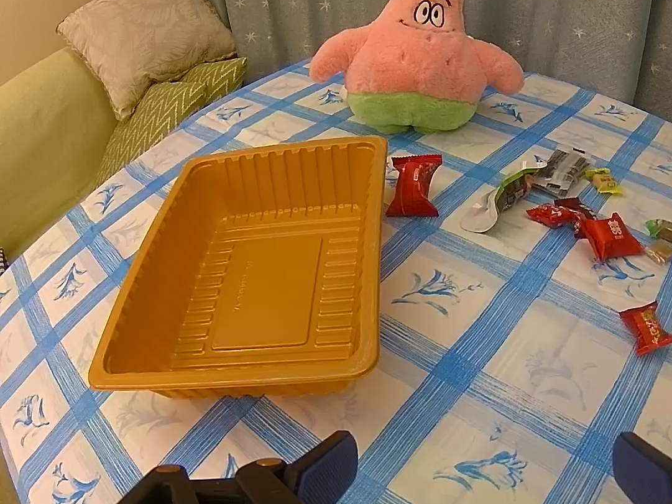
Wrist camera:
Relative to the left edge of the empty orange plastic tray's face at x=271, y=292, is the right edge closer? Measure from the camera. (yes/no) yes
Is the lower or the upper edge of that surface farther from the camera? the upper edge
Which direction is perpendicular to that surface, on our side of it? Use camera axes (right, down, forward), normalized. (-0.16, -0.73, -0.67)
